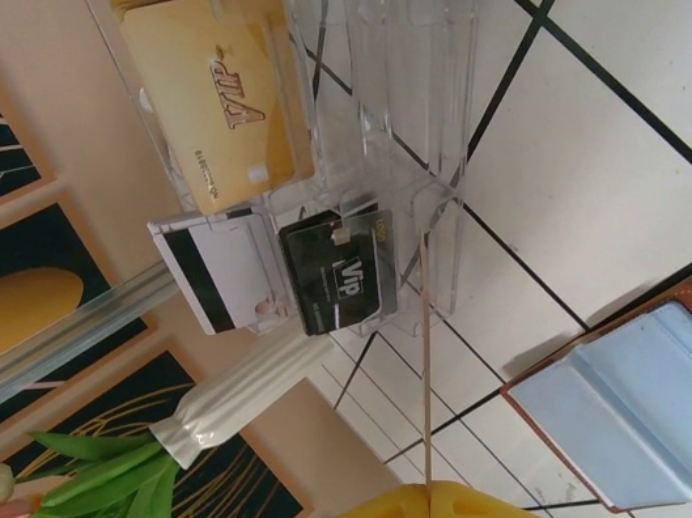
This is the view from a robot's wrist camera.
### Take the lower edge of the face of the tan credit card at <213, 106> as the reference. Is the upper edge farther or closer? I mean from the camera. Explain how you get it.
Normal (right, down, forward): x=0.39, y=0.63, z=-0.67
Result: closer

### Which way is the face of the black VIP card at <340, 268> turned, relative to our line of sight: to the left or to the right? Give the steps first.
Normal (right, down, forward): x=0.26, y=0.67, z=-0.70
Result: to the right

